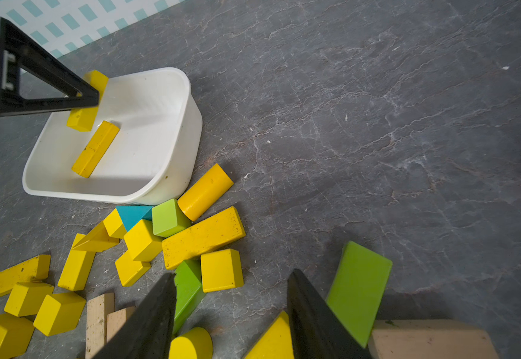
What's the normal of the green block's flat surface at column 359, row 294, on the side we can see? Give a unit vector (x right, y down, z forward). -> x=-0.21, y=-0.40, z=-0.89
